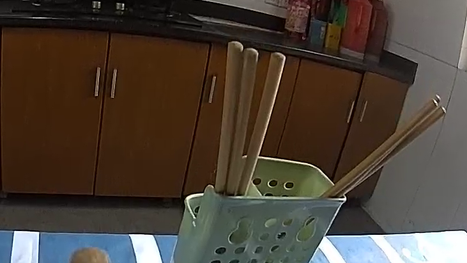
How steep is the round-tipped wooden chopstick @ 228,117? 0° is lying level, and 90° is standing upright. 62 degrees.
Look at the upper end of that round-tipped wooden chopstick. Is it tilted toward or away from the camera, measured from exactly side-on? Toward.
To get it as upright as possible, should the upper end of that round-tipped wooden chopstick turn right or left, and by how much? Turn it 6 degrees right.
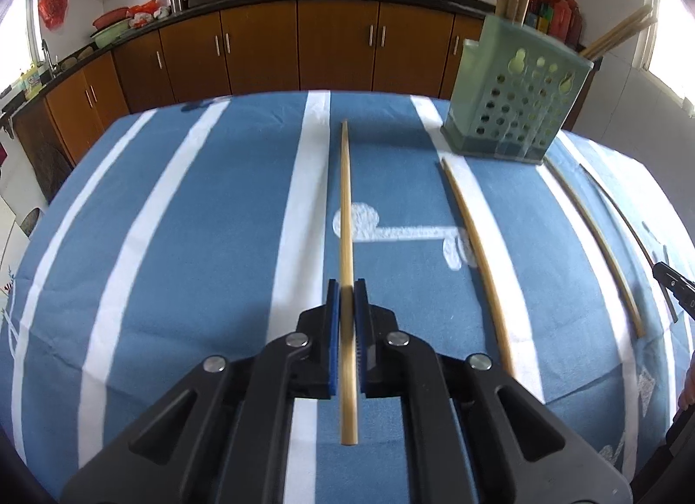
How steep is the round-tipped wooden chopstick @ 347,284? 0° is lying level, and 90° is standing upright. 7 degrees.
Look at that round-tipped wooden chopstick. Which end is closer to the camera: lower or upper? Lower.
